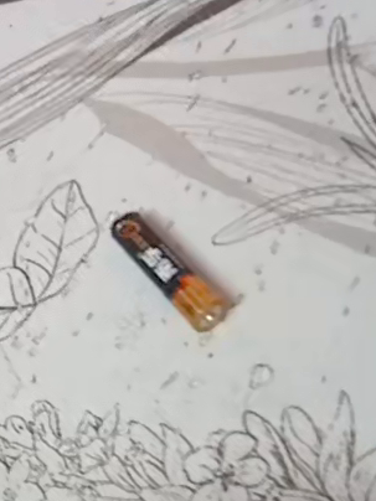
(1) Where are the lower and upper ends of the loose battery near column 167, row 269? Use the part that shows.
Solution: column 218, row 324 and column 117, row 216
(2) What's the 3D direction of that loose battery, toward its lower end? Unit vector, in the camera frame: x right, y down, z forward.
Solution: x=0.60, y=0.60, z=-0.54
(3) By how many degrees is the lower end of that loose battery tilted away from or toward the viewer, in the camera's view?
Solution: 33° toward
